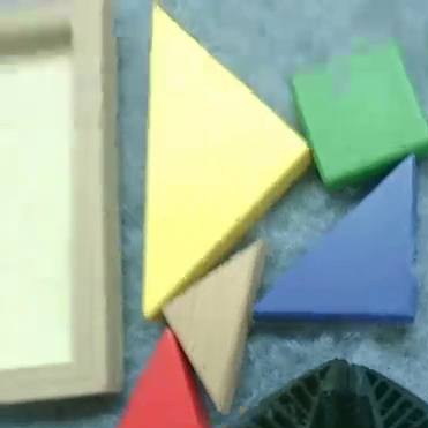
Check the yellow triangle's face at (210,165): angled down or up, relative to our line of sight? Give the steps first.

Normal (right, down, forward): x=-0.33, y=-0.29, z=-0.90
Result: up

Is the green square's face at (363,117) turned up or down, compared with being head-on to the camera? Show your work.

Normal (right, down, forward): x=-0.35, y=-0.31, z=-0.88
Result: up

